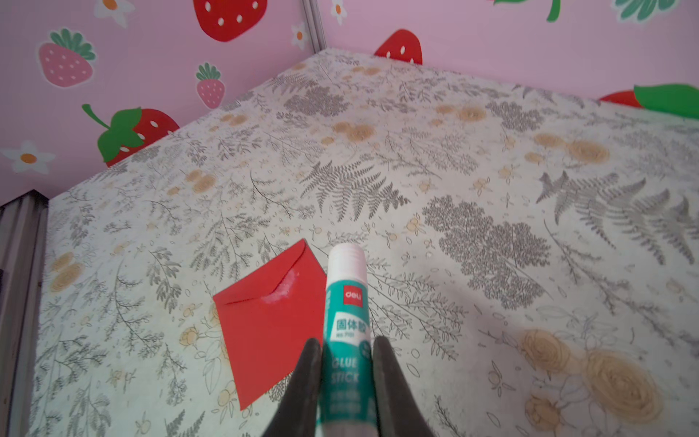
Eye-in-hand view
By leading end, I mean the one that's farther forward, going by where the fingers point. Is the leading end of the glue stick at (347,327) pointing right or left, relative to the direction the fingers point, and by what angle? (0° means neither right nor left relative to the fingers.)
0 deg.
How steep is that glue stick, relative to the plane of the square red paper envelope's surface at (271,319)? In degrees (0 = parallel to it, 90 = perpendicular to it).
17 deg.
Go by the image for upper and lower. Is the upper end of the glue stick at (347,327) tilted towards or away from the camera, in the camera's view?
Away.
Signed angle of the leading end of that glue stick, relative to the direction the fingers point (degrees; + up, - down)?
7
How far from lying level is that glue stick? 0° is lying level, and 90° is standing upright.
16 deg.
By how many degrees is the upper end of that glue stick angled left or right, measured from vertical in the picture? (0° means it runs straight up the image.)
0 deg.
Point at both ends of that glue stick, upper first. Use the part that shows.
(347,243) and (346,436)
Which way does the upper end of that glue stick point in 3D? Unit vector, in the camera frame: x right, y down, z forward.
[0.00, -0.56, 0.83]
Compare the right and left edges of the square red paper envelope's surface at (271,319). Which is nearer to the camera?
Right.
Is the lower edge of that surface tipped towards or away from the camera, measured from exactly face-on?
Towards.
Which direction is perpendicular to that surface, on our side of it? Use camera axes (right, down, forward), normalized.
[-0.16, -0.62, -0.77]
